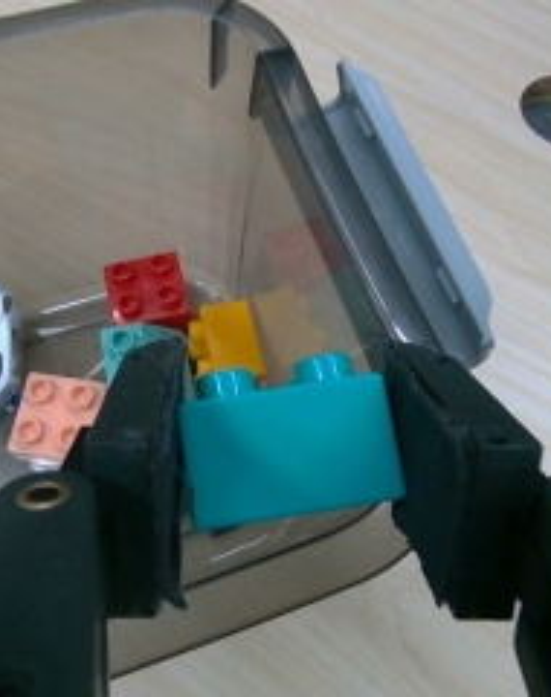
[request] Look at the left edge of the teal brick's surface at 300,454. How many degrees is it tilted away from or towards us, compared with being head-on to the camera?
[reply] towards us by 6°
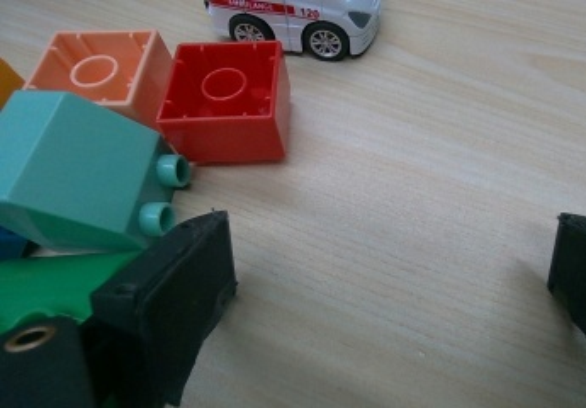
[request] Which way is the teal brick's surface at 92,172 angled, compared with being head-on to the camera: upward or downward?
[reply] upward
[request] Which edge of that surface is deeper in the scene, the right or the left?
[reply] the right edge
